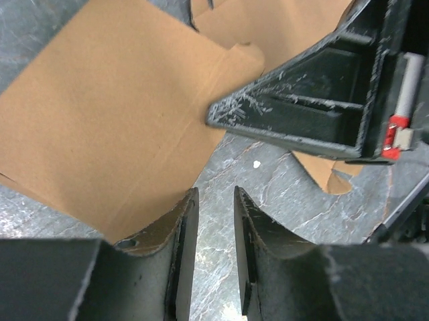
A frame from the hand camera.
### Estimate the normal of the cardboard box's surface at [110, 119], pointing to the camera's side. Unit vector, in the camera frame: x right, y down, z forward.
[0.25, -0.22, -0.95]

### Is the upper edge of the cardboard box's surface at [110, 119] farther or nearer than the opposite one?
farther

